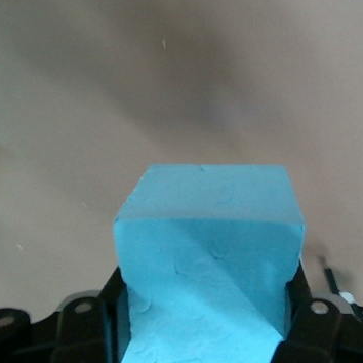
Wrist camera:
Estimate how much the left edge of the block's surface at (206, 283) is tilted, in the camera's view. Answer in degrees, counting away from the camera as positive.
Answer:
2
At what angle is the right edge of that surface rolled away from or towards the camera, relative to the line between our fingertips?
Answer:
2 degrees away
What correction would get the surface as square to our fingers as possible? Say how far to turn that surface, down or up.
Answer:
turn it 6 degrees up
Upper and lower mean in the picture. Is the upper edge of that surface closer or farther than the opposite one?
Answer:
closer
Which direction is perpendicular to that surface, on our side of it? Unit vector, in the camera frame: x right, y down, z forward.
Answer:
(-0.10, 0.34, -0.94)
